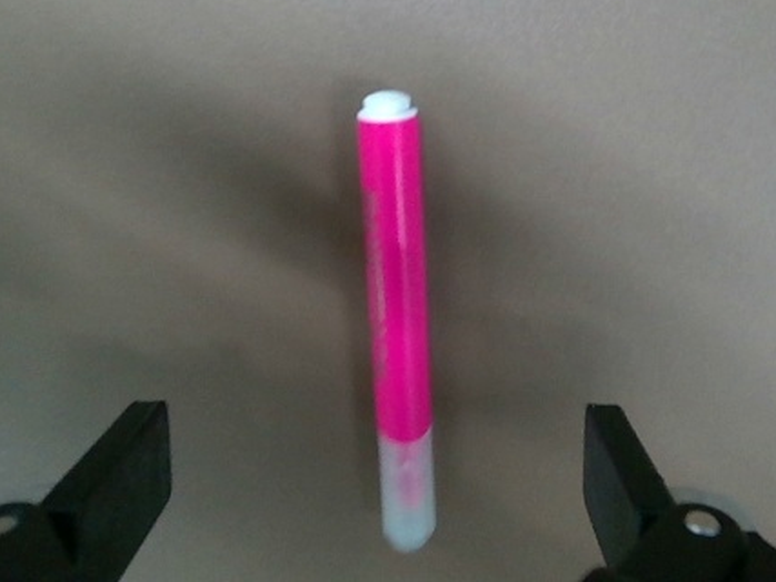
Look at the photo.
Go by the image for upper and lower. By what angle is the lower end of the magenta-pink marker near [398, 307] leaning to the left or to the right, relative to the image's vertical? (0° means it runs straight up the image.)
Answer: To the right by 4°.
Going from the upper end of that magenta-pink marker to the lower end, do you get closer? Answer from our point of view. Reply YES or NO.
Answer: NO
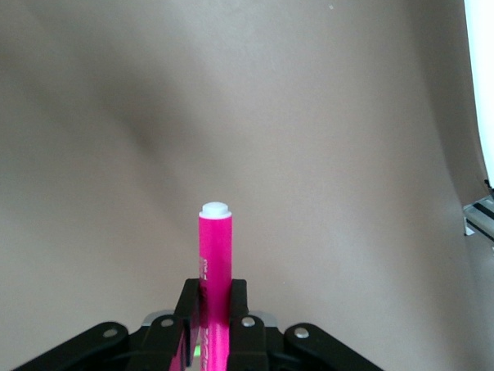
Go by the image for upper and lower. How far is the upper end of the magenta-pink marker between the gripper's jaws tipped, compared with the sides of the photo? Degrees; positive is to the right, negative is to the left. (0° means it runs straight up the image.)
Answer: 1
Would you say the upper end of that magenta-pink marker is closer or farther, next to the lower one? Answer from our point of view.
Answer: Closer.
